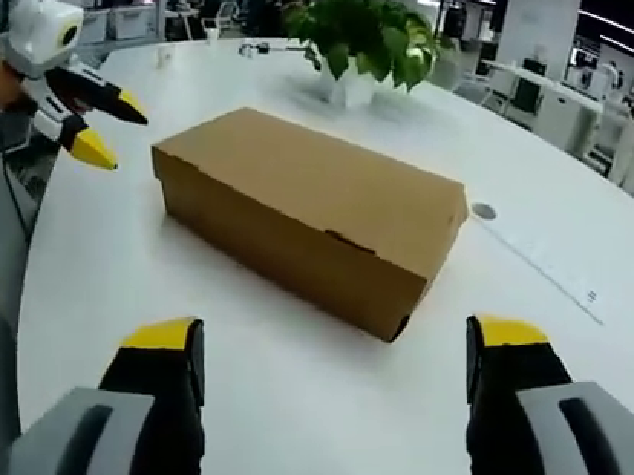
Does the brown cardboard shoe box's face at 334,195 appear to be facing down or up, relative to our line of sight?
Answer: up
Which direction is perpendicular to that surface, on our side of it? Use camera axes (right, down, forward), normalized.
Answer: (0.10, -0.74, -0.66)
